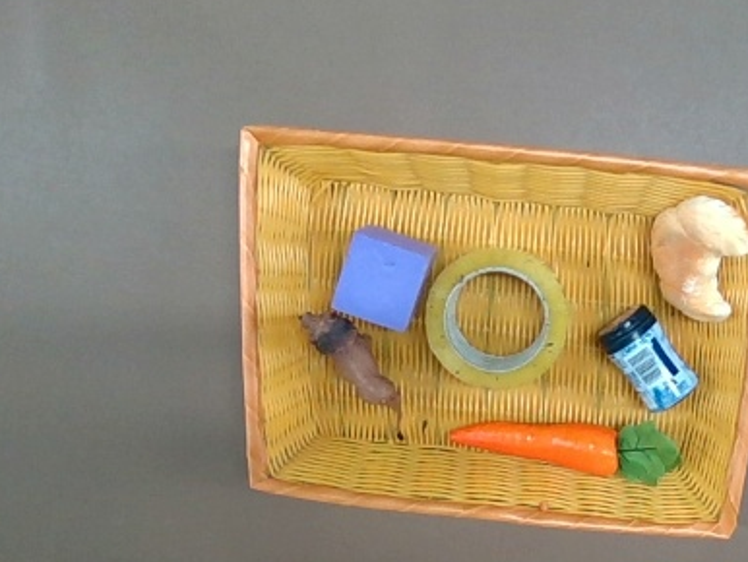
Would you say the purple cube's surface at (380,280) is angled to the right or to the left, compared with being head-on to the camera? to the left
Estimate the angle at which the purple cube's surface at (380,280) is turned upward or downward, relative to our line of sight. 6° downward
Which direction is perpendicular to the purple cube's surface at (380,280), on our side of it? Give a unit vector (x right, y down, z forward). x=-0.24, y=0.10, z=-0.97
